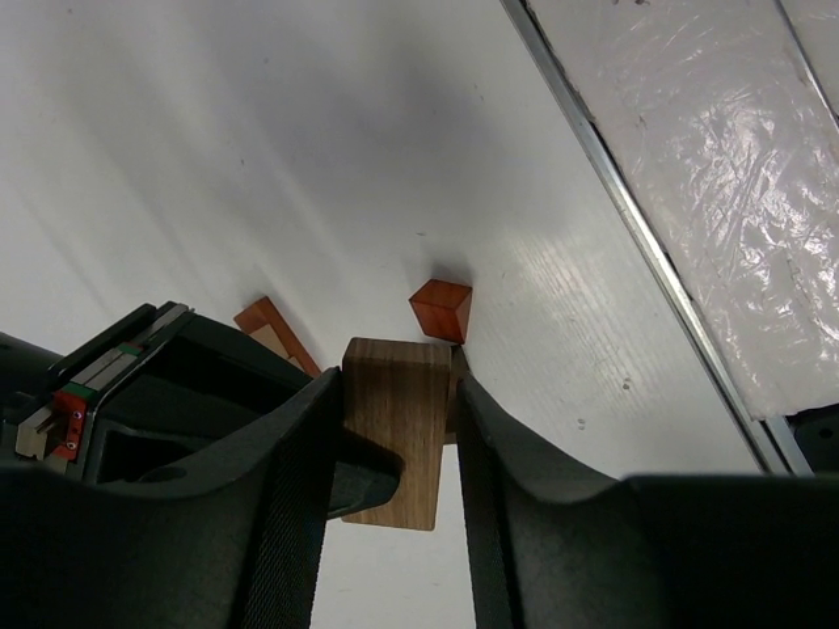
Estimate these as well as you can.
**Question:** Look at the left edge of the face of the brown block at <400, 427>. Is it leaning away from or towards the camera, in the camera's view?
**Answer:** away from the camera

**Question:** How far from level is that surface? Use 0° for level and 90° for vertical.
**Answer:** 15 deg

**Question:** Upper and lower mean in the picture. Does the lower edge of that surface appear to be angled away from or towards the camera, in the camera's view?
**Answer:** away from the camera

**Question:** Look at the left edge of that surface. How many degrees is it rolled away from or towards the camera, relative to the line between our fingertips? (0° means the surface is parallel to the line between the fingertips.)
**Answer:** away from the camera by 4 deg

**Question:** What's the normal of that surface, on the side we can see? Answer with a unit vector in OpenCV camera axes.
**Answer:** [-0.08, 0.38, -0.92]

